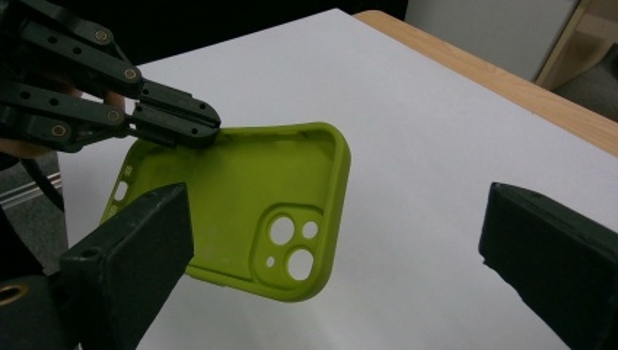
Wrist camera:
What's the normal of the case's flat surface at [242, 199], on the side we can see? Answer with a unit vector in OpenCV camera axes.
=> [-0.45, -0.34, -0.83]
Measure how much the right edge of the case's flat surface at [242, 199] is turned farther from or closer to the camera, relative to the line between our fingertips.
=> closer by 27 degrees
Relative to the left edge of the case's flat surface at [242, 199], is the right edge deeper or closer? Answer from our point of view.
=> closer
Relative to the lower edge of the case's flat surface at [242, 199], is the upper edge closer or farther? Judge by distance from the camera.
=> farther
